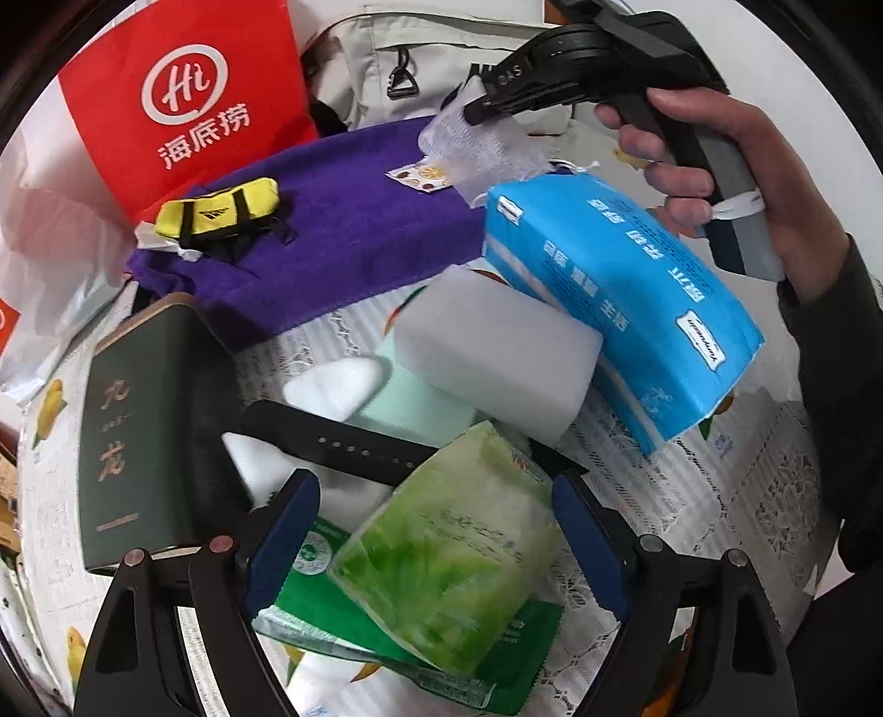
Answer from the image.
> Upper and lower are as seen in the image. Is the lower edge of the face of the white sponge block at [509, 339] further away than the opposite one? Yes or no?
No
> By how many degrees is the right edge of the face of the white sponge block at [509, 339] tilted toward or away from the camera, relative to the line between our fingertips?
Away by 4°
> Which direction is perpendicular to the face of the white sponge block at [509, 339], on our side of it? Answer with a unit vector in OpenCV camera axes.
[0.10, -0.62, -0.78]
